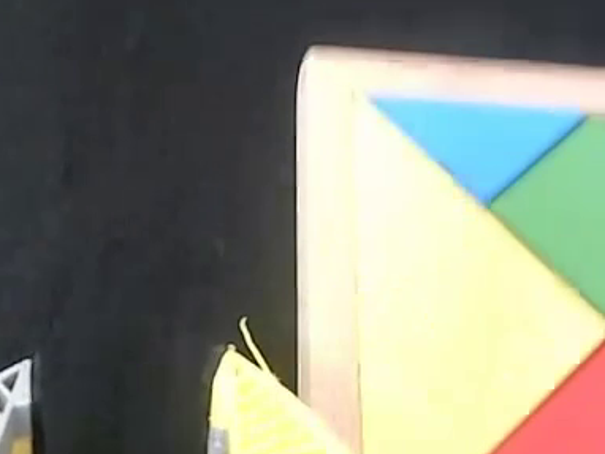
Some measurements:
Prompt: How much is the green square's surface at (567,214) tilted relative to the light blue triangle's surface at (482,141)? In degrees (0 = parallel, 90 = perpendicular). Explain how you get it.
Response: Normal (right, down, forward): [0.25, -0.25, -0.93]
Other normal: [0.26, -0.25, -0.93]
Result: 1°

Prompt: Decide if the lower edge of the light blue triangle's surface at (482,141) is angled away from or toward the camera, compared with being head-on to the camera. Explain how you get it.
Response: Normal (right, down, forward): [0.26, -0.25, -0.93]
Result: Toward

